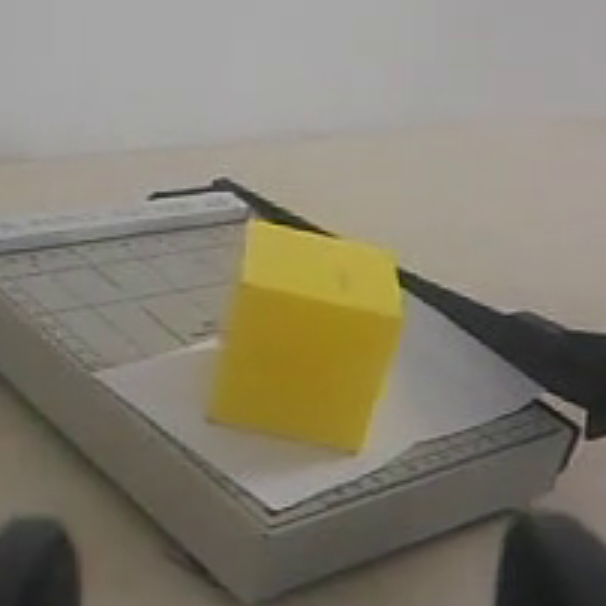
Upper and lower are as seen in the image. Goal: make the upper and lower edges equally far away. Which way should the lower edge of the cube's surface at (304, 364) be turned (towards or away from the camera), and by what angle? turn it towards the camera by 31 degrees
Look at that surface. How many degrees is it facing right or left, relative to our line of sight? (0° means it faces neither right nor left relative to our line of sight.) 0 degrees
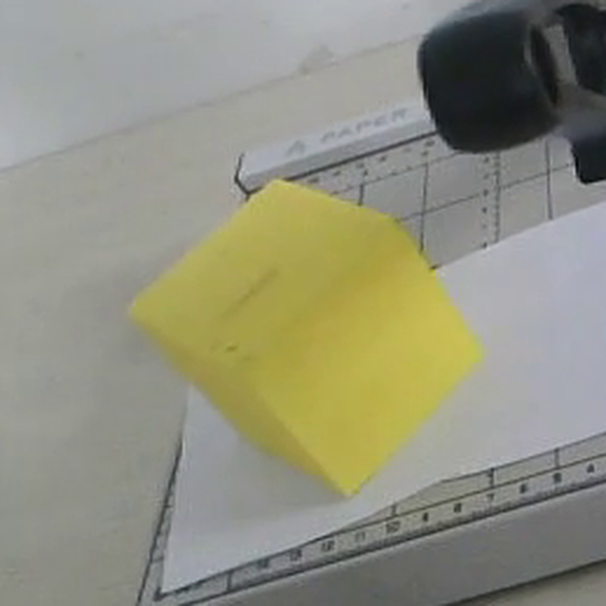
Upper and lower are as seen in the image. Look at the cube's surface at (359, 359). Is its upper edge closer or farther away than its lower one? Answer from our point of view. closer
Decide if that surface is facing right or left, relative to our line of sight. right
